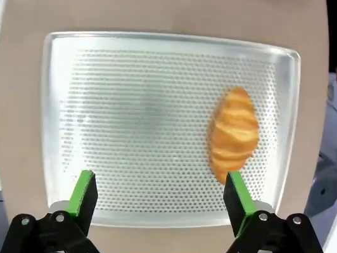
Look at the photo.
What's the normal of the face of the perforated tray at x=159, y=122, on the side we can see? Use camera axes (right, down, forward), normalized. x=0.08, y=0.18, z=-0.98
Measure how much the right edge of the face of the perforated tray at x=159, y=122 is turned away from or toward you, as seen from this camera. away by 3 degrees
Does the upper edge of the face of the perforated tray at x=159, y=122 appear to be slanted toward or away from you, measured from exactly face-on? toward
